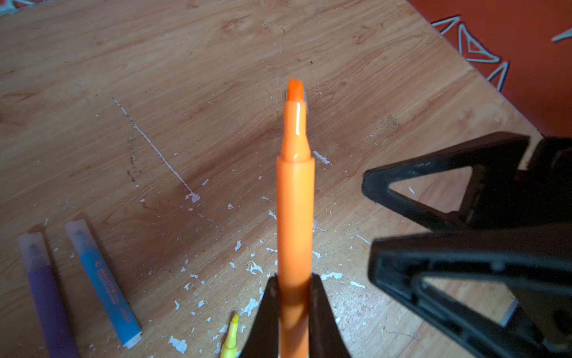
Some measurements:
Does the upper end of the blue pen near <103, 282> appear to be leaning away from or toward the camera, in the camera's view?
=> Away from the camera
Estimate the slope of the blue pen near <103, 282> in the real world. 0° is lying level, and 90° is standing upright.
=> 1°
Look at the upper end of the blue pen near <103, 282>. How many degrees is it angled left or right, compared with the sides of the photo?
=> 28° left
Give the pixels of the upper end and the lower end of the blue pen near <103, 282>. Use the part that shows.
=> <71, 221> and <135, 344>
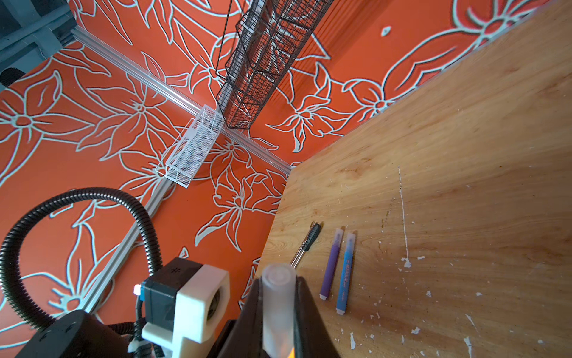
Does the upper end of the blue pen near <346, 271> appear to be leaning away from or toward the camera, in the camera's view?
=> Away from the camera
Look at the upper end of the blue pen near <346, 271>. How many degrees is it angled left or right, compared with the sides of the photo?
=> 8° right
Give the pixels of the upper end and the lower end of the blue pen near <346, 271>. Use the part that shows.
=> <351, 233> and <340, 314>
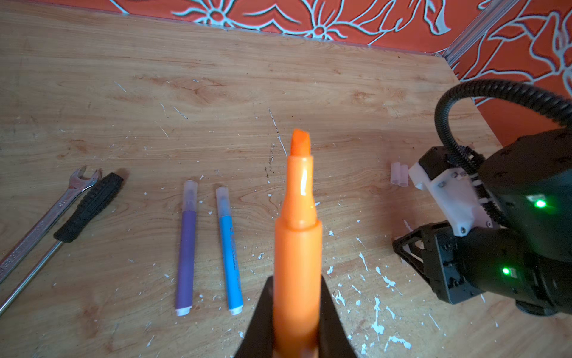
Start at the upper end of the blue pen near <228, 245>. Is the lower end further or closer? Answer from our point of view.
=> Closer
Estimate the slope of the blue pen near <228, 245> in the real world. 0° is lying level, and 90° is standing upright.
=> 0°
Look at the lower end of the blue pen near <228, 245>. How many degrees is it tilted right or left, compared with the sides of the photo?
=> 6° right
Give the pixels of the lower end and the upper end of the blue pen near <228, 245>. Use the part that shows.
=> <236, 314> and <222, 186>
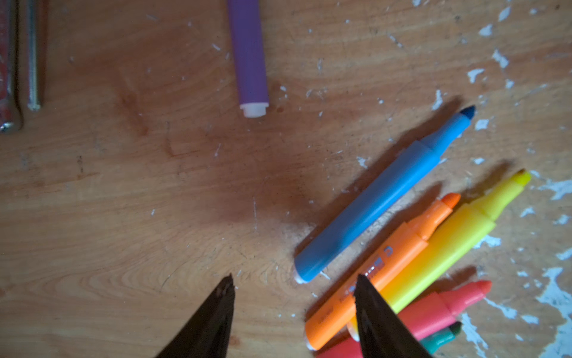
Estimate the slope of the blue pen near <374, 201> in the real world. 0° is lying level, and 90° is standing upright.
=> 1°
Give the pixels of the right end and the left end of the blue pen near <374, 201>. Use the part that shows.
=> <474, 106> and <293, 277>
